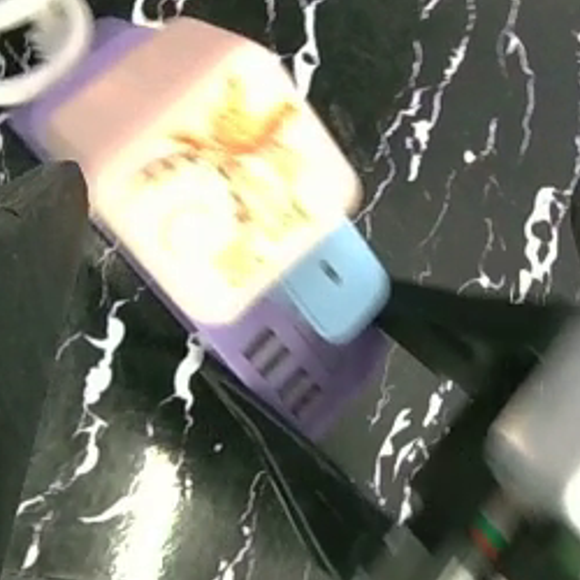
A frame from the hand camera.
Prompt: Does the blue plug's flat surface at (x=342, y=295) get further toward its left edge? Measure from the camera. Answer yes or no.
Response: no

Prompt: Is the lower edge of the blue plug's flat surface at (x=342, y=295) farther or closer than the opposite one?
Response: farther

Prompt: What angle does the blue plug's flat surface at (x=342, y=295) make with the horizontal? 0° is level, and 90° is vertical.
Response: 13°

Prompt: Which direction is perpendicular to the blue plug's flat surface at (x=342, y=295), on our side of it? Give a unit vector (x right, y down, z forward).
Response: [0.41, 0.37, -0.83]

